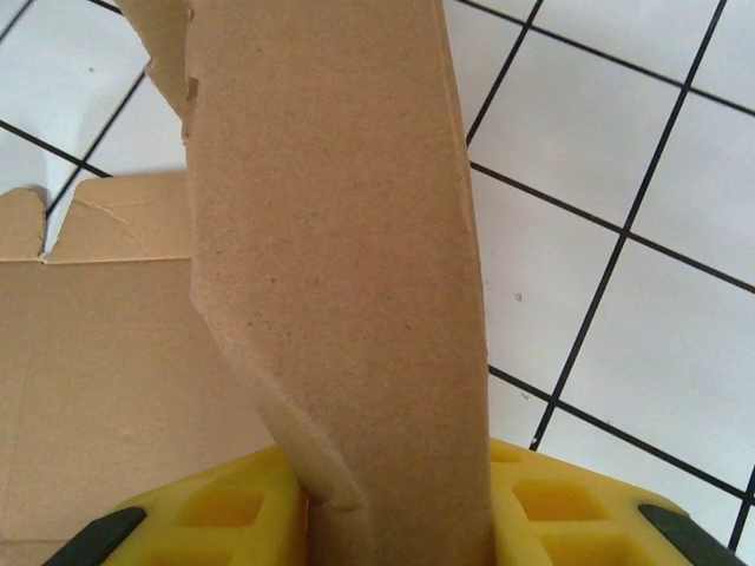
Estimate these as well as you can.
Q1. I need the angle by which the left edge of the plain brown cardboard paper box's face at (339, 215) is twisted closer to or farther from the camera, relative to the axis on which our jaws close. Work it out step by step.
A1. Normal (right, down, forward): x=-0.06, y=-0.17, z=-0.98
Line between the fingertips: x=1.00, y=-0.02, z=-0.01
Result: 2 degrees farther

